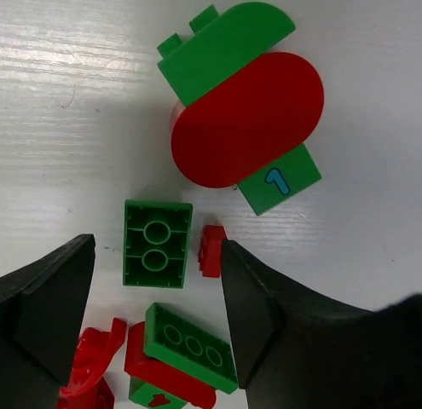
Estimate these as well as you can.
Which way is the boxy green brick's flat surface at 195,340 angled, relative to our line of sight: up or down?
Up.

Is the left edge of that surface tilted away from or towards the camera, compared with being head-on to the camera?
Towards.

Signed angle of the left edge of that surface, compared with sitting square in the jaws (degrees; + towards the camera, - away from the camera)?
36

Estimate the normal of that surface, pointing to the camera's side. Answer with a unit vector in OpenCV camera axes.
[0.64, -0.71, -0.29]

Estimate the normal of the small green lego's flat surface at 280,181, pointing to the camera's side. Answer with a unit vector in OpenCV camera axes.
[0.12, 0.40, -0.91]

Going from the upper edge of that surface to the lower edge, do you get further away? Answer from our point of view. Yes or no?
Yes.

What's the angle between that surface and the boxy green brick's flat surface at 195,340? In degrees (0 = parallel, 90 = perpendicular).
87 degrees.

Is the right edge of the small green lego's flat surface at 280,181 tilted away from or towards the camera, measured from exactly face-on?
Away.

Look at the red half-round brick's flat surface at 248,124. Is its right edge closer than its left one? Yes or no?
No.

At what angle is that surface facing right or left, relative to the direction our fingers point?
2 degrees right.

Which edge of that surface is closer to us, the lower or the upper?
Upper.

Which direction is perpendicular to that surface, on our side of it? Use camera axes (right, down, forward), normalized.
[0.13, 0.42, -0.90]

